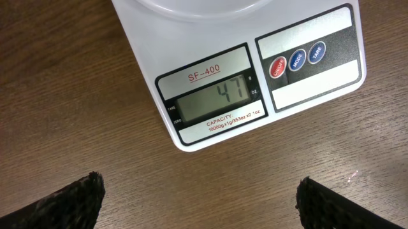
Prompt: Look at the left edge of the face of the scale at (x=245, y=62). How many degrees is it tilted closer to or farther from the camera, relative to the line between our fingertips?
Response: 3 degrees closer

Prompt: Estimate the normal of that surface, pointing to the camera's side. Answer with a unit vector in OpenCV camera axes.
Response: x=0.06, y=0.26, z=-0.96

